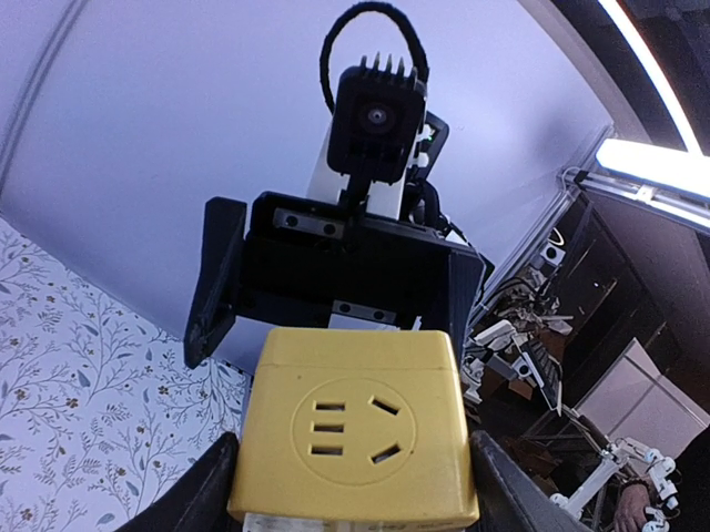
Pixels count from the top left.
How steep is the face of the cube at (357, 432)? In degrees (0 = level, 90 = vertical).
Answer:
42 degrees
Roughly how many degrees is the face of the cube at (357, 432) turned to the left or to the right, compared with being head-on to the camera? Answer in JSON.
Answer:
{"direction": "right", "degrees": 2}
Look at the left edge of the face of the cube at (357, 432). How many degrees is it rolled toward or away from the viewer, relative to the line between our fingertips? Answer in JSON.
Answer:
{"direction": "toward", "degrees": 1}
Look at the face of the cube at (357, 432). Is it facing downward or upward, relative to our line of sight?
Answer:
up
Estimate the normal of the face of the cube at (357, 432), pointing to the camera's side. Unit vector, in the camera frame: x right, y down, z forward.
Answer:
x=0.02, y=-0.78, z=-0.62
